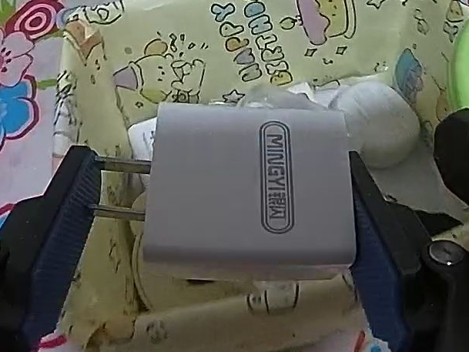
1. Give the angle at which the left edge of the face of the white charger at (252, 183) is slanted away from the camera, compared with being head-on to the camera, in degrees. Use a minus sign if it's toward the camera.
-6
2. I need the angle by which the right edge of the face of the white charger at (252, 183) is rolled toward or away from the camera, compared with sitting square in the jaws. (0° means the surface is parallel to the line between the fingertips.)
0°.
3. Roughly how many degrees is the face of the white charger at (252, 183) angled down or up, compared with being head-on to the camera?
19° up.
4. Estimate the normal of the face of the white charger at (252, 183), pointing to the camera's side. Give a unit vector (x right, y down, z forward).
[0.07, -0.34, -0.94]
